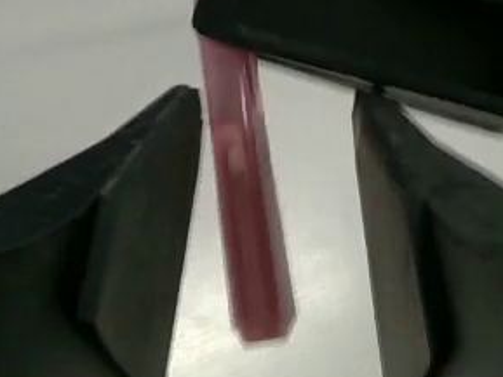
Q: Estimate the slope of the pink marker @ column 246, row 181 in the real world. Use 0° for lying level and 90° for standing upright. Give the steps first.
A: Ends: upper column 226, row 35; lower column 269, row 340
Axis, lower to upper (right, down, forward): [-0.15, -0.99, -0.03]
Up: [0.19, -0.52, -0.84]
Result: 31 deg.
